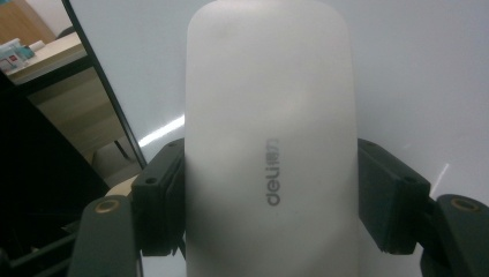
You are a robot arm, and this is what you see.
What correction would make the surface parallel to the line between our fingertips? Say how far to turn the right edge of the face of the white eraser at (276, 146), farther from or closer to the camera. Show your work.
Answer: Normal (right, down, forward): x=0.03, y=-0.07, z=-1.00
Line between the fingertips: x=1.00, y=0.00, z=0.00
Result: Turn it closer to the camera by 2 degrees.
